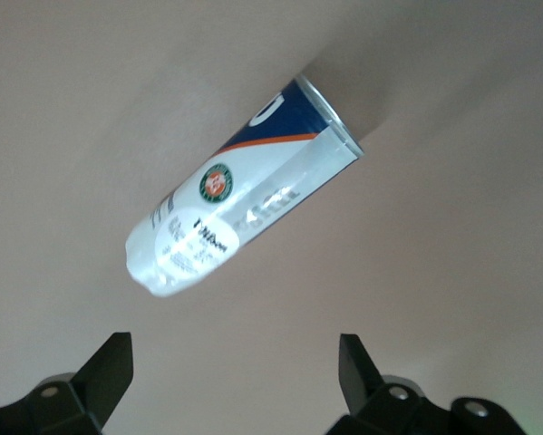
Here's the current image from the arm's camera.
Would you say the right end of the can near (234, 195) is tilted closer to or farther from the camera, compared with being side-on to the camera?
closer

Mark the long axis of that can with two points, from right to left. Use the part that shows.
(334, 110) and (135, 280)

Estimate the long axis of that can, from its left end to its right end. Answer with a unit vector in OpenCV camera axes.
x=0.75, y=-0.59, z=-0.31

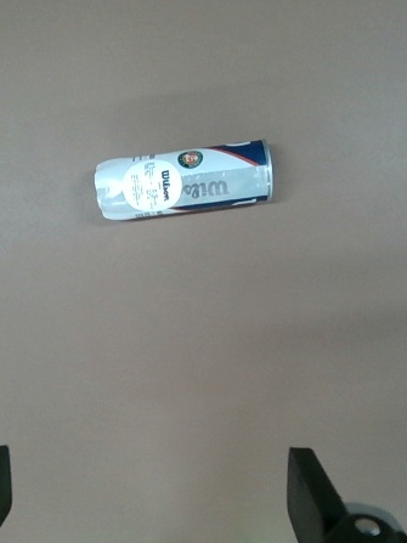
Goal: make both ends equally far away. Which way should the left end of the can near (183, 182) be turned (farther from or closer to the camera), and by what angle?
0°

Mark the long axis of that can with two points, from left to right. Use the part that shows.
(96, 198) and (272, 166)

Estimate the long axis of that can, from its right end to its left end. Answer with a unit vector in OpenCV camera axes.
x=-0.98, y=0.17, z=-0.01

